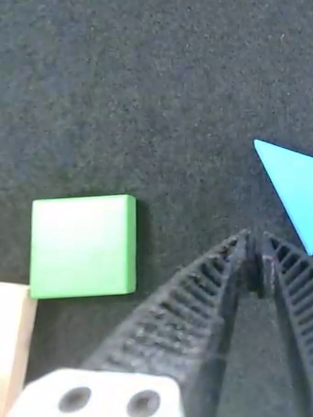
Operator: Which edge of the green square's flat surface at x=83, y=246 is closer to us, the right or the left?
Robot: right
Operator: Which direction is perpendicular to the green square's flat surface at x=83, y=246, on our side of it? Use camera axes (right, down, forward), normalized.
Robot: [-0.32, -0.10, -0.94]
